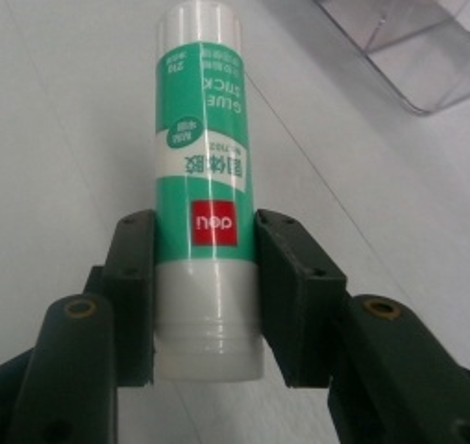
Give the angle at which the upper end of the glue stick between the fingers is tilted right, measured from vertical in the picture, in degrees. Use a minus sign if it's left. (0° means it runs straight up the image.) -1
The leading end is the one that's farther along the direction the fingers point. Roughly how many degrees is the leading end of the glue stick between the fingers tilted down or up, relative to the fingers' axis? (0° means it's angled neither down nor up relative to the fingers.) 59 degrees up
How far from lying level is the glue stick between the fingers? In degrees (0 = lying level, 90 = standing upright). 10 degrees
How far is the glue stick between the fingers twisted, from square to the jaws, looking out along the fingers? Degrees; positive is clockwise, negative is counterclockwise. 0
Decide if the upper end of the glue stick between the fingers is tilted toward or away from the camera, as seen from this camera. away from the camera
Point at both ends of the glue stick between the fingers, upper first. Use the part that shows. column 199, row 1 and column 208, row 380
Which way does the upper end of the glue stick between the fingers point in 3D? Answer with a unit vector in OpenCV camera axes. [-0.04, -0.98, 0.22]
